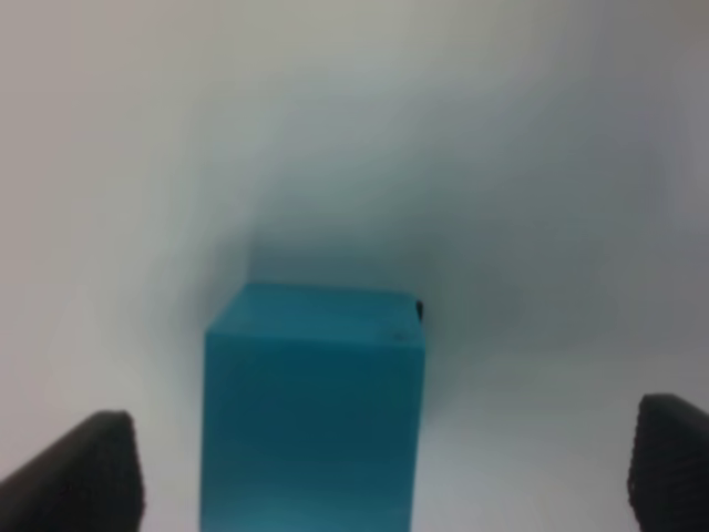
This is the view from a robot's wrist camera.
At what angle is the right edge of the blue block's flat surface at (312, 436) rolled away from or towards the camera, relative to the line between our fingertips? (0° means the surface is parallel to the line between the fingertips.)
Towards by 1 degree.

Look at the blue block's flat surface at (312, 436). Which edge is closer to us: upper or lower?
Upper.

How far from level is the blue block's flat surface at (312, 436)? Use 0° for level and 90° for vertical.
2 degrees.

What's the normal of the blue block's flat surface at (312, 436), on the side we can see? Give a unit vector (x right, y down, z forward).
(0.02, 0.14, -0.99)

